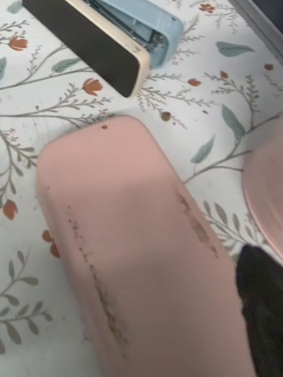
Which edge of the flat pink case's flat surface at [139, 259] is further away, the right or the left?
right
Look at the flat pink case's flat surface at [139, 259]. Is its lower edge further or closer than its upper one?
closer
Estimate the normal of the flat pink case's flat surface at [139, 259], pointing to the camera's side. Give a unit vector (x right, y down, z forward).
[0.17, -0.43, -0.89]
